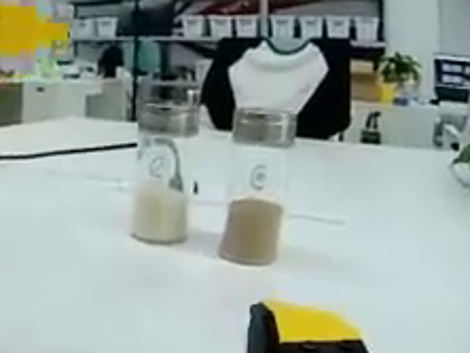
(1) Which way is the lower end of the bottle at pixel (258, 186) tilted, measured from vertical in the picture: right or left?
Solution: Left
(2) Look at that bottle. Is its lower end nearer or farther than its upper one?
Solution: Farther
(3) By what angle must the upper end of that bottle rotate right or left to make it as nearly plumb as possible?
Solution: Turn it 1 deg left
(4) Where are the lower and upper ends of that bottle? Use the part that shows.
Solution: (244, 262) and (267, 109)
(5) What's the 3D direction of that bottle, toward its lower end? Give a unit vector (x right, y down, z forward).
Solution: x=-0.12, y=0.96, z=0.24
